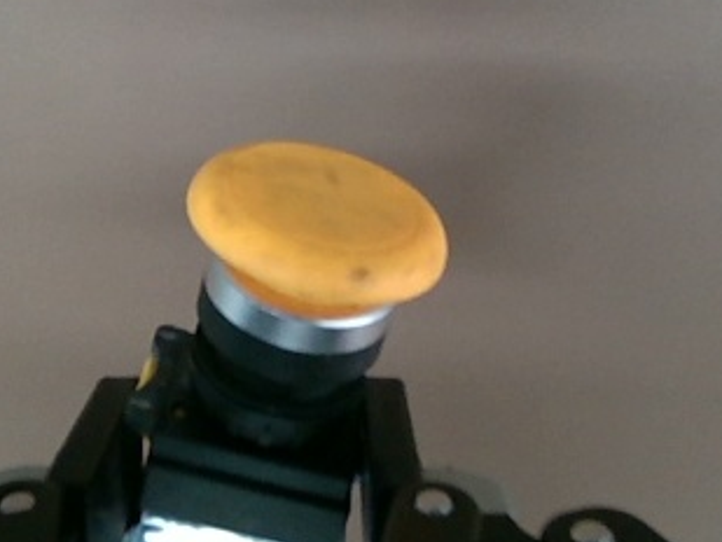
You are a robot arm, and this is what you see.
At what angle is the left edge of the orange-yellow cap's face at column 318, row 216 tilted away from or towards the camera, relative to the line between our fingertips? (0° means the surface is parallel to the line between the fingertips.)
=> 10 deg towards
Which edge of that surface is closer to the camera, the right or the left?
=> left
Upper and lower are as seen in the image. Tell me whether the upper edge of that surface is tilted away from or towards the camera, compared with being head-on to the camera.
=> away
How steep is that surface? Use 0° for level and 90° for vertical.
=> 74 deg
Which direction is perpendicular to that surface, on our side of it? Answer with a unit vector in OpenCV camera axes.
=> [0.19, -0.75, -0.63]
